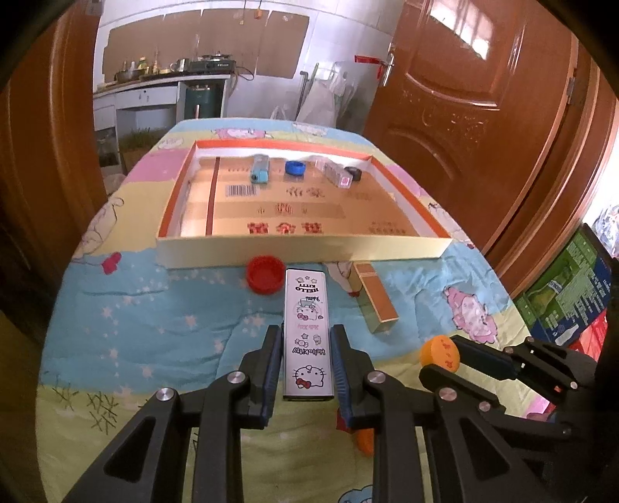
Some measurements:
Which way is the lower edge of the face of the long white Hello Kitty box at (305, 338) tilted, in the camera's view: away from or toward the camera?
toward
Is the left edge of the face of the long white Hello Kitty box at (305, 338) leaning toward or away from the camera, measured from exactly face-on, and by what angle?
7 degrees toward
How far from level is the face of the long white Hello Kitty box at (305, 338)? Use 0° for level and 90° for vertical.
7 degrees
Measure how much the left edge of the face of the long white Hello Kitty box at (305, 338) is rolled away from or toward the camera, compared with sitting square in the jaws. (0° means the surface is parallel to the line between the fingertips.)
6 degrees toward
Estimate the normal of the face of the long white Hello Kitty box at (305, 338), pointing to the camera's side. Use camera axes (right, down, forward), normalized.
[0.13, -0.67, -0.73]
